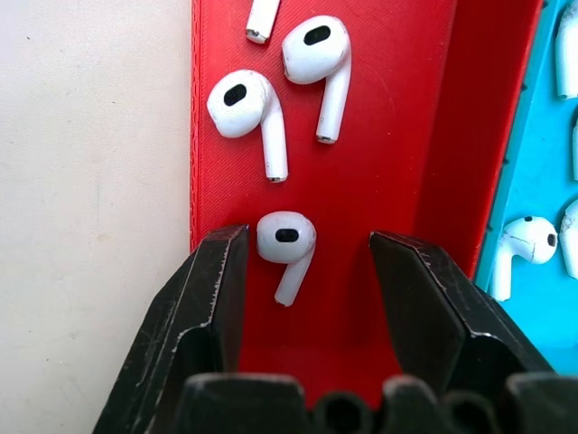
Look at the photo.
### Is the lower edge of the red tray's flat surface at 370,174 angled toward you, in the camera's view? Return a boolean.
False

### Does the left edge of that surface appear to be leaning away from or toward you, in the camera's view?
Toward.

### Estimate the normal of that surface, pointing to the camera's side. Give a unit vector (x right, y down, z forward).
(0.12, 0.26, -0.96)

